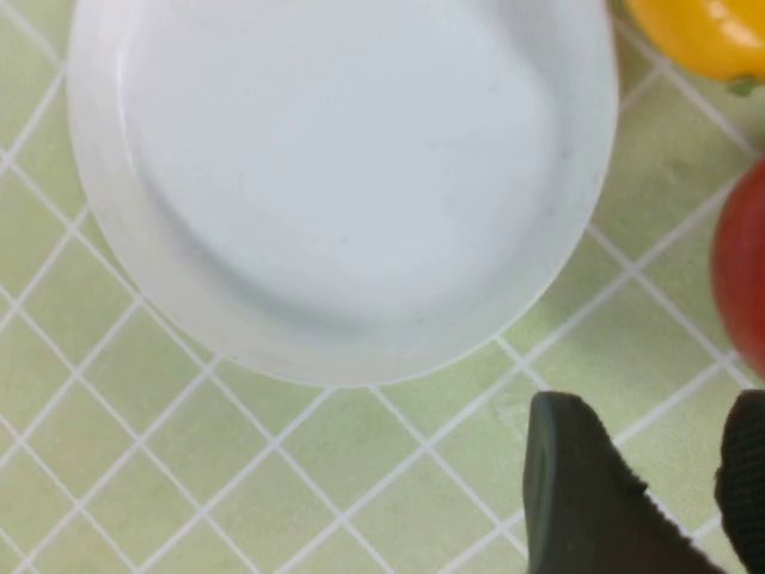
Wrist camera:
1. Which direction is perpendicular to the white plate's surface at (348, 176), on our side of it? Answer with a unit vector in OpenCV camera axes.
x=-0.30, y=0.18, z=-0.94
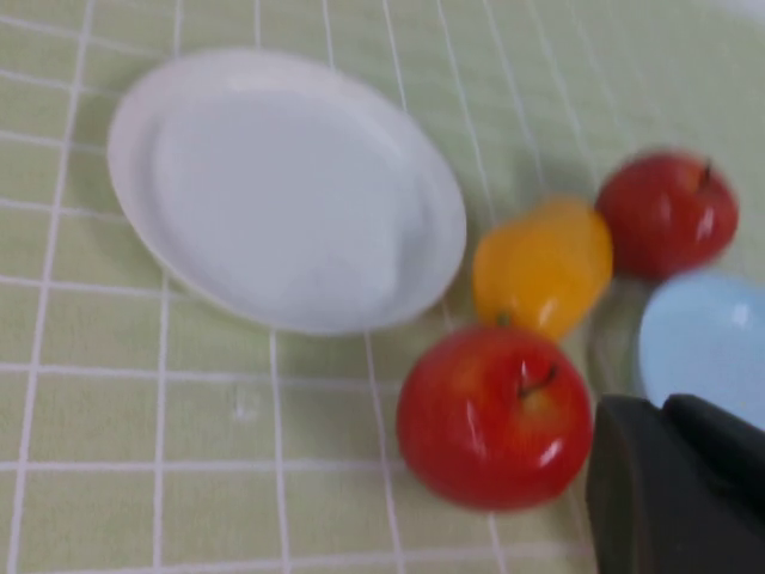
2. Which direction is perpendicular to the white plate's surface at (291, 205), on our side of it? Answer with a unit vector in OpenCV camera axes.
x=0.37, y=-0.53, z=-0.76
